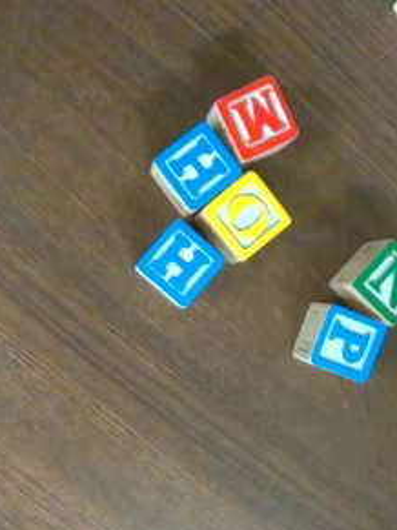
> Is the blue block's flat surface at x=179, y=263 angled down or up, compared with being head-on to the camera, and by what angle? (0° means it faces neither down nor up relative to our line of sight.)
2° up
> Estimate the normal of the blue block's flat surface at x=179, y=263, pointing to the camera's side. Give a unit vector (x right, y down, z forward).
x=0.12, y=-0.03, z=-0.99
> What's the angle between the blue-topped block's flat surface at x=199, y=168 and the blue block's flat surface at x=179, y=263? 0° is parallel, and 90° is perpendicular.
1°
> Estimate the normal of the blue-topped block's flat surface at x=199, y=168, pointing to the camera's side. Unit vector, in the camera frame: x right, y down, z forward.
x=0.11, y=-0.03, z=-0.99
